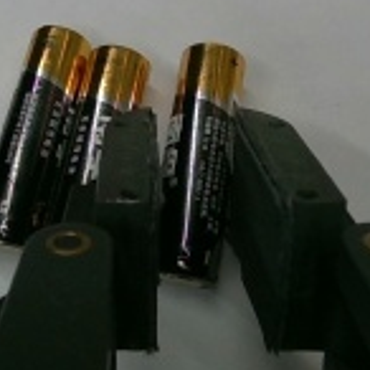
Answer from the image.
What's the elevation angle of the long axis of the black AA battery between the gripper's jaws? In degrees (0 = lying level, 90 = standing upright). 5 degrees
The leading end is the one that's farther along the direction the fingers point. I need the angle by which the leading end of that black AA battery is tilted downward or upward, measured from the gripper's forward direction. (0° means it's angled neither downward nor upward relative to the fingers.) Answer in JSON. {"direction": "up", "degrees": 53}
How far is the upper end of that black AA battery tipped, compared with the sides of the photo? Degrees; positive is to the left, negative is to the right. -6
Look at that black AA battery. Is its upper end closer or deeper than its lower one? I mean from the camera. deeper
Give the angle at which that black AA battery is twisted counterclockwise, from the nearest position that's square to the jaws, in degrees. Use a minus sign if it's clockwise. -9
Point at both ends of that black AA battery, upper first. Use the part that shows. 212,43 and 187,283
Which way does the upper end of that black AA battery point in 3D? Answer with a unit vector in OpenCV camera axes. x=0.11, y=-0.97, z=0.23
